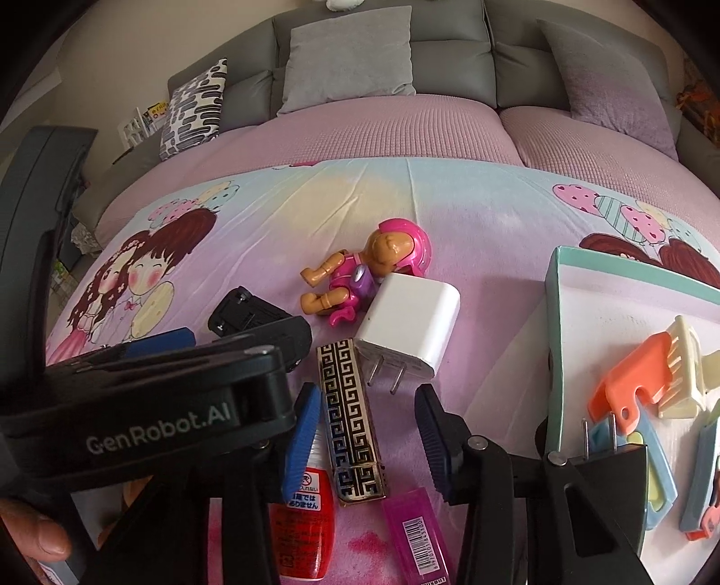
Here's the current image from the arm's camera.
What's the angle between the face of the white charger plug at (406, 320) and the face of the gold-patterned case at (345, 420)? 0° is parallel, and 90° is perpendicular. 5°.
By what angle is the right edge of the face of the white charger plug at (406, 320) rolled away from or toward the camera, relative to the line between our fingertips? Toward by 14°.
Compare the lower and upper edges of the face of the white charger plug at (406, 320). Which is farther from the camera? Upper.
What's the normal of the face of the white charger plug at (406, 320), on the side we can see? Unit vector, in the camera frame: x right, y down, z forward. x=-0.25, y=-0.57, z=-0.79
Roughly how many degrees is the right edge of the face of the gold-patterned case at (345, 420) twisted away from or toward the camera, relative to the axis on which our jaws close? Toward by 12°.
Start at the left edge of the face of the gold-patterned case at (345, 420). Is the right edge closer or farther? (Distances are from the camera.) Closer.
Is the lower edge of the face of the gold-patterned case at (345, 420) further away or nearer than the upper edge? Nearer.
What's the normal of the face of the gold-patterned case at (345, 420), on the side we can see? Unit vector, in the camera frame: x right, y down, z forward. x=-0.22, y=-0.64, z=-0.74
